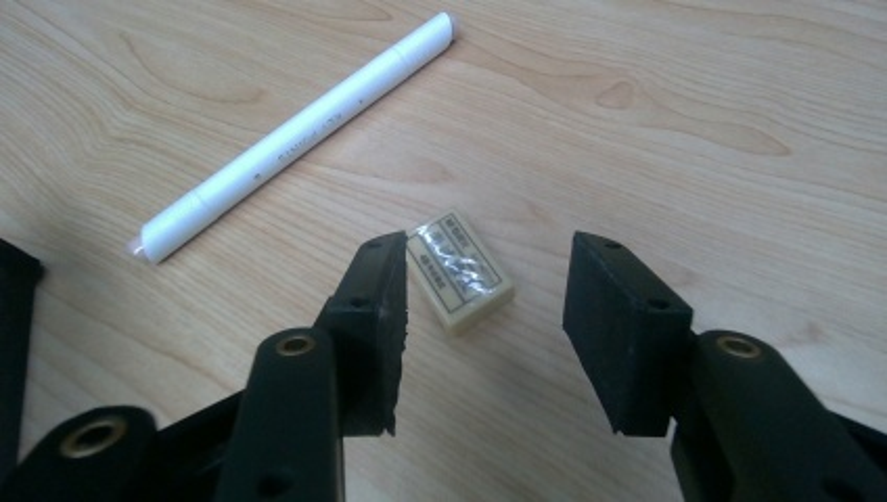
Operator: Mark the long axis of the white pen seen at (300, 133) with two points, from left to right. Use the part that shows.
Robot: (135, 254) and (454, 21)
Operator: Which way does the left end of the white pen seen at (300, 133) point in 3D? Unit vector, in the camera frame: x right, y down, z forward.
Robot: x=-0.74, y=0.64, z=-0.21
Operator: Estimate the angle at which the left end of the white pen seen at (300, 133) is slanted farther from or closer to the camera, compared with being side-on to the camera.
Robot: 9 deg closer
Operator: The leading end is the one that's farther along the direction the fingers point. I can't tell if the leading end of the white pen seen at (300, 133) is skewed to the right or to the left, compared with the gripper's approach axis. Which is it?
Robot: right
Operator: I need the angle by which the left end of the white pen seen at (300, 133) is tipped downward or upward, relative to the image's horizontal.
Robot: 36 deg down
